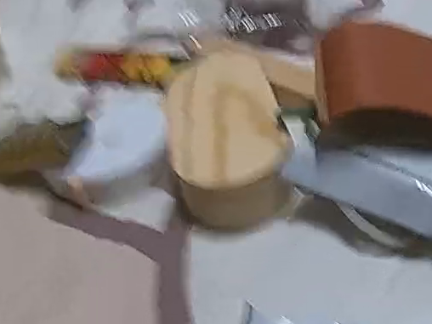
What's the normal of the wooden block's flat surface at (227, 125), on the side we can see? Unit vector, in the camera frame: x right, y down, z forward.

(-0.24, -0.75, -0.62)

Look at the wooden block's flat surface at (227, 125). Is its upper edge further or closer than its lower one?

Further

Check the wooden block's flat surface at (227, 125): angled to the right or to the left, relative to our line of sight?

Left

